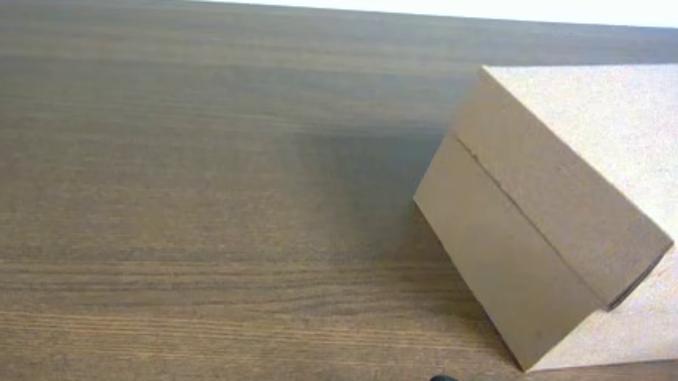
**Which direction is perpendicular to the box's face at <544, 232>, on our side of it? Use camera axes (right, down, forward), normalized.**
x=-0.91, y=0.02, z=-0.41

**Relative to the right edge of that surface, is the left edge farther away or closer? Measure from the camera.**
Farther away.

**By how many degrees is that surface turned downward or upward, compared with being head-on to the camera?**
Downward by 4 degrees.

